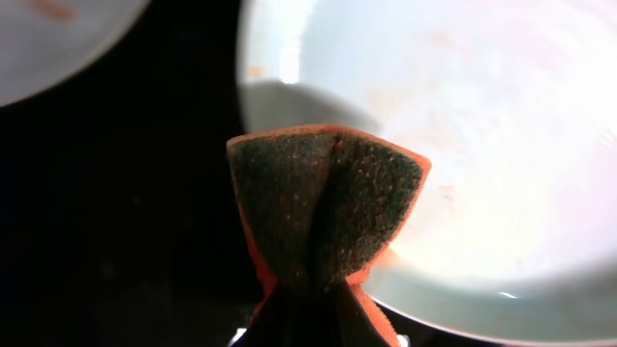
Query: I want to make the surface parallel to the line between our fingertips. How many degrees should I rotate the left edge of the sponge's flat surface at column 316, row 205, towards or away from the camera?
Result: Turn it towards the camera by 2 deg.
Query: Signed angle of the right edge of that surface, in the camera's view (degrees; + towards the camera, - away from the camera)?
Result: 1
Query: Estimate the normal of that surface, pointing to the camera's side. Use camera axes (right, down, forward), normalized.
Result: (-0.04, -0.16, -0.99)
